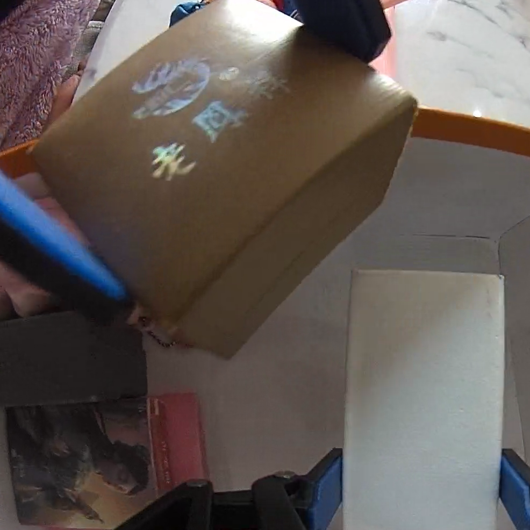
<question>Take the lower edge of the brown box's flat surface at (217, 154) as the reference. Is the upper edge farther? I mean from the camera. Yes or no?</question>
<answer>yes</answer>
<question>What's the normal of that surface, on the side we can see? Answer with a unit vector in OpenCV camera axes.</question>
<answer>(-0.03, -0.16, -0.99)</answer>
